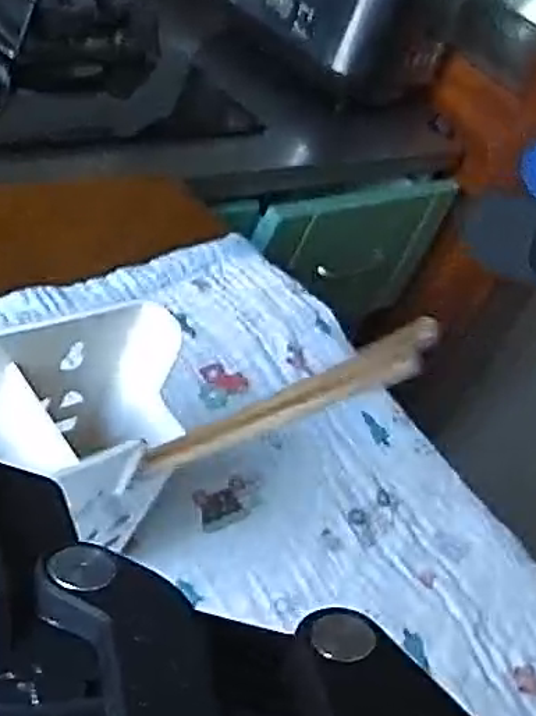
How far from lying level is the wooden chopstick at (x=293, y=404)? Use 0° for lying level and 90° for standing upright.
60°

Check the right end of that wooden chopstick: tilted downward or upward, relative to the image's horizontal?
Upward

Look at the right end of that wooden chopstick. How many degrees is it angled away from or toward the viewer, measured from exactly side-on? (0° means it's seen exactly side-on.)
37° toward the viewer

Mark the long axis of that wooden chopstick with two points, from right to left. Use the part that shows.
(x=441, y=335) and (x=140, y=465)

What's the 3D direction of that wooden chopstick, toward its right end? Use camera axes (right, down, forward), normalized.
x=0.74, y=-0.34, z=-0.58

